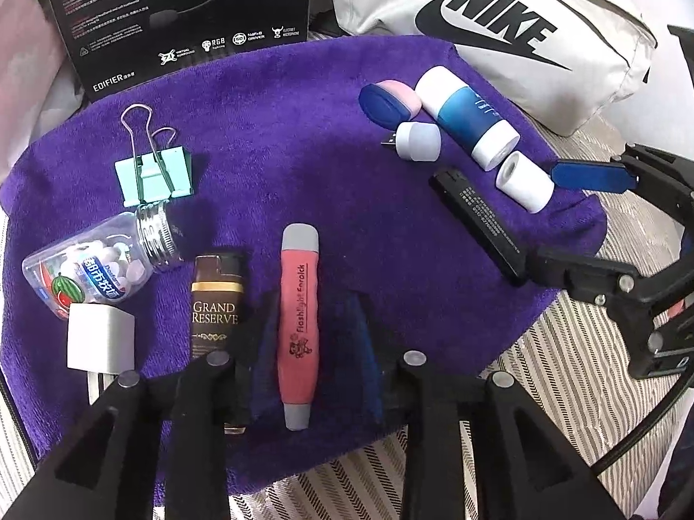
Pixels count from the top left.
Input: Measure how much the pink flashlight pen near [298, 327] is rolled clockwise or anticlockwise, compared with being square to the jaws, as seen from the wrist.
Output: 1° clockwise
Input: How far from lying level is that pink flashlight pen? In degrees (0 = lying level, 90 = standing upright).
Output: 2°
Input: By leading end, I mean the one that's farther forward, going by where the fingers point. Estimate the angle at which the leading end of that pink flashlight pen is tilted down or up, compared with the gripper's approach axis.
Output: 49° up
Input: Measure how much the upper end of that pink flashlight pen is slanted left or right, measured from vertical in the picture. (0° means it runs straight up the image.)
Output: 2° right
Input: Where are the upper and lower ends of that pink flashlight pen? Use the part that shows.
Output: [302, 223] and [296, 430]
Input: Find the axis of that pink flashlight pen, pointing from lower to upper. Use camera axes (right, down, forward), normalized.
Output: x=-0.02, y=-0.94, z=0.34
